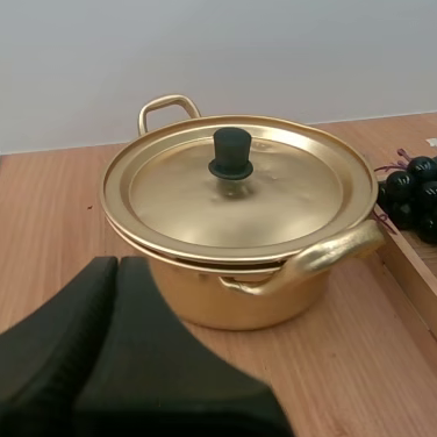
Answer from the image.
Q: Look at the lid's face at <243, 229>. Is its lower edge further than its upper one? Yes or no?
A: No.
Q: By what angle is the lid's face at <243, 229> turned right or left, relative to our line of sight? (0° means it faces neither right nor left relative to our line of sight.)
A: 1° left.
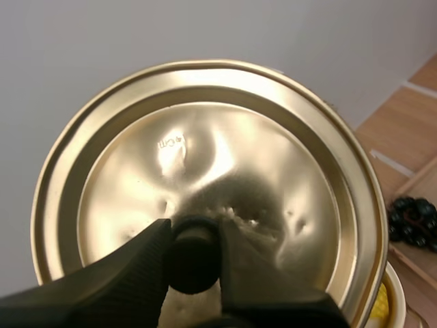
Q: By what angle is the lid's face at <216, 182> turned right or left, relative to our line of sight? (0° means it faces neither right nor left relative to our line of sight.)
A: 4° left.
